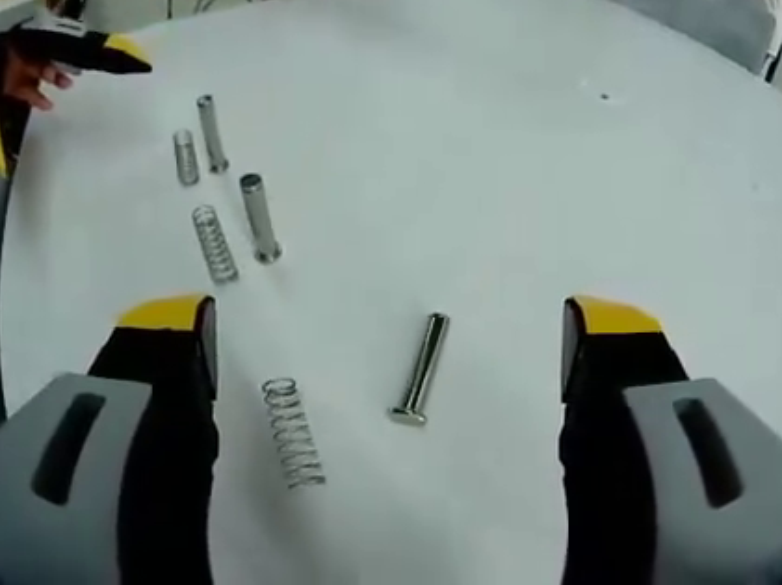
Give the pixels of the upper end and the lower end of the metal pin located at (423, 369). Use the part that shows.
(441, 314) and (404, 424)
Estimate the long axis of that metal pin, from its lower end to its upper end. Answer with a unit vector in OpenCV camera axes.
[0.32, -0.81, 0.50]
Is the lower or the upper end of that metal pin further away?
upper
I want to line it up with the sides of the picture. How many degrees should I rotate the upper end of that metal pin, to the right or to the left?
turn it left by 19 deg
